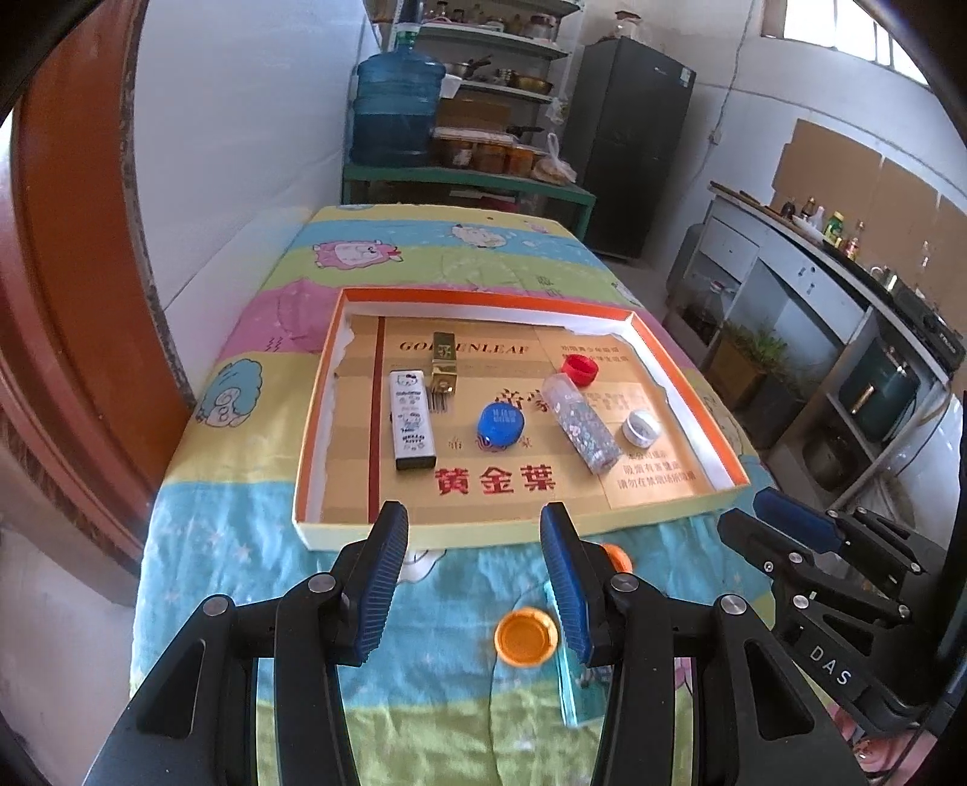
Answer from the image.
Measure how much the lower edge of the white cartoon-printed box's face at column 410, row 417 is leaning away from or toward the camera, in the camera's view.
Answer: 41 degrees toward the camera
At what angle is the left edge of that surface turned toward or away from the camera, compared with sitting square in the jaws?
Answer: 7 degrees toward the camera
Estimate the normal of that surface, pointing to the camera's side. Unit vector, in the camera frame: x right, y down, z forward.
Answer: [0.15, -0.70, -0.69]
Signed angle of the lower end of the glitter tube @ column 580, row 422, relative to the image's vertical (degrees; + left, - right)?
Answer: -35
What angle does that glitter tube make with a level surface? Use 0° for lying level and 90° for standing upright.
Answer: 2 degrees
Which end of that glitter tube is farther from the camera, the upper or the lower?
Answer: The upper end
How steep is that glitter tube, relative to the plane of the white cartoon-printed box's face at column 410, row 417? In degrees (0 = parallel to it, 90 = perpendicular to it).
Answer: 1 degree
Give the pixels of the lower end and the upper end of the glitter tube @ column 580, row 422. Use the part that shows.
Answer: column 611, row 468 and column 549, row 377
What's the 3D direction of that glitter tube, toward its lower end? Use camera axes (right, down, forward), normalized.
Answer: [0.39, 0.70, -0.60]
